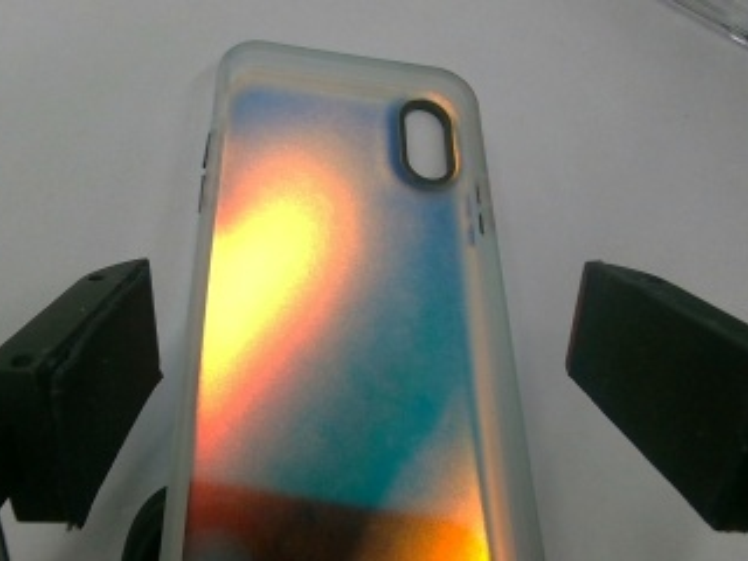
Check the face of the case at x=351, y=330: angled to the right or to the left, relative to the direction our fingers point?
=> To the right
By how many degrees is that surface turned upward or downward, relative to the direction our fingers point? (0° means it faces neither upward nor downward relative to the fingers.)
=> Upward by 38 deg
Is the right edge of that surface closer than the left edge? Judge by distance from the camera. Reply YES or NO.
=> NO
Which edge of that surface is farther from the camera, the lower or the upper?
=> The upper edge
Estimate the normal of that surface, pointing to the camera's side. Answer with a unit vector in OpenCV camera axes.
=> (0.24, -0.35, -0.90)
